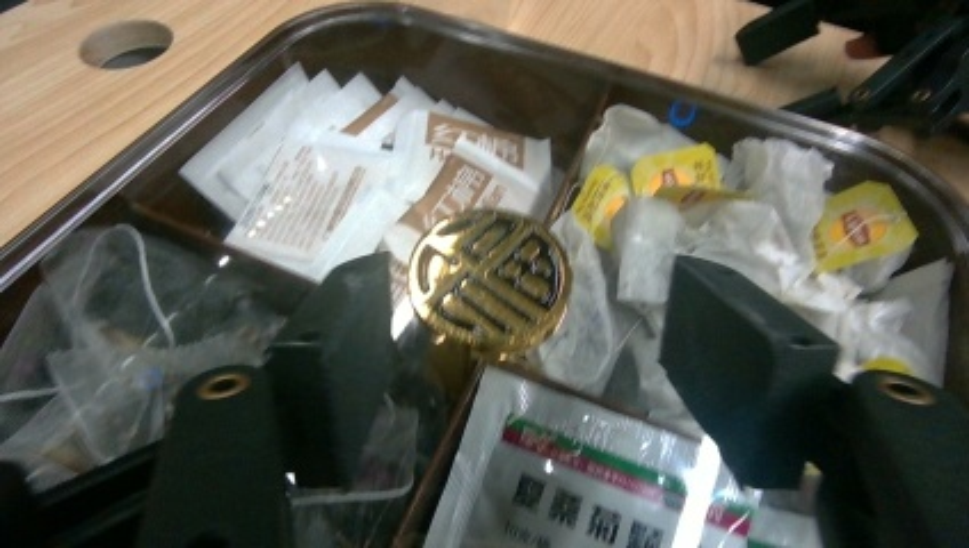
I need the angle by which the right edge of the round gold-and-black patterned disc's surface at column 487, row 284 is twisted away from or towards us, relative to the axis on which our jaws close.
0°

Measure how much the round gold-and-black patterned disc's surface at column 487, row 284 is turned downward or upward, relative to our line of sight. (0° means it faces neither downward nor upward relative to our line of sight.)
Up by 28°

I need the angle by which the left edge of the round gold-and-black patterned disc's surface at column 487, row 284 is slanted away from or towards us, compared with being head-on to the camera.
0°

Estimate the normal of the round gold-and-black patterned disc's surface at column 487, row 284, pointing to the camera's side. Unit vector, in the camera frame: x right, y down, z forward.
x=-0.01, y=-0.49, z=-0.87

